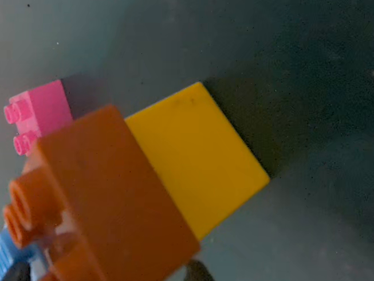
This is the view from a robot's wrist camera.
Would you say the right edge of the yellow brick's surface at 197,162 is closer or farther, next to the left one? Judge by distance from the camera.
farther

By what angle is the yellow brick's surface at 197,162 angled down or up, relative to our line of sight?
22° up

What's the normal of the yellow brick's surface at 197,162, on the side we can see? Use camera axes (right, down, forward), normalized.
[0.38, -0.39, -0.84]

